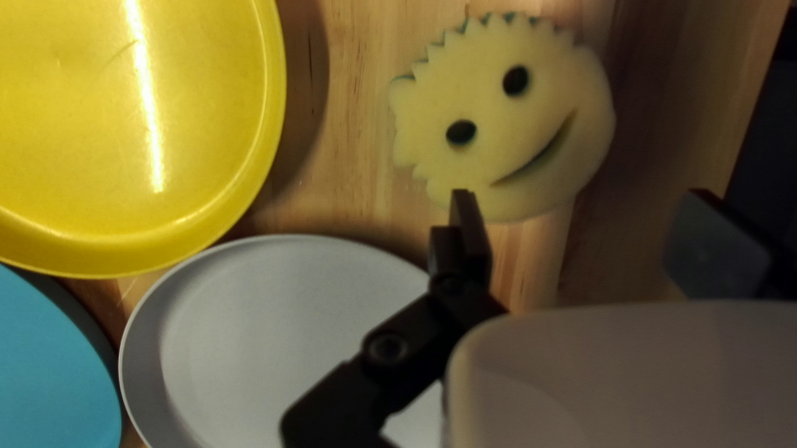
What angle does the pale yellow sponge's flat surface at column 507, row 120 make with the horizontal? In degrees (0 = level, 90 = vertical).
2 degrees.
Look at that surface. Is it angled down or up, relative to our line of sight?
Down.
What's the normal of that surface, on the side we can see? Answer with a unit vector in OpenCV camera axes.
(-0.05, 0.39, -0.92)
